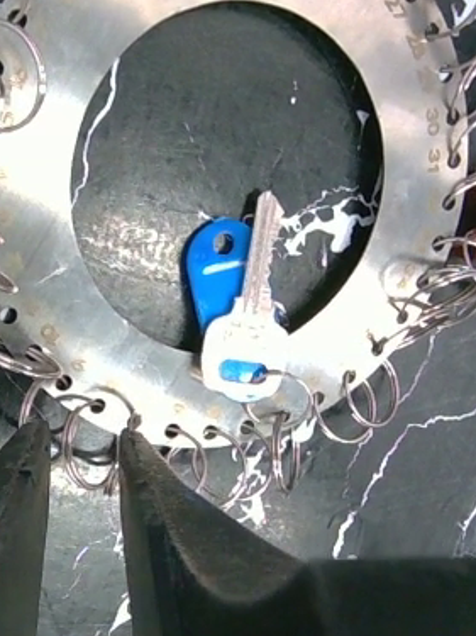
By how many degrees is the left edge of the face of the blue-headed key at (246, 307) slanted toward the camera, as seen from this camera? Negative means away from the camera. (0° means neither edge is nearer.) 22
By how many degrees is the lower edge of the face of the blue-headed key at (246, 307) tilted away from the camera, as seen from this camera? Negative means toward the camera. -1
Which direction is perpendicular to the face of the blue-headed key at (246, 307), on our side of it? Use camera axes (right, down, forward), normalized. x=0.36, y=0.00, z=-0.93
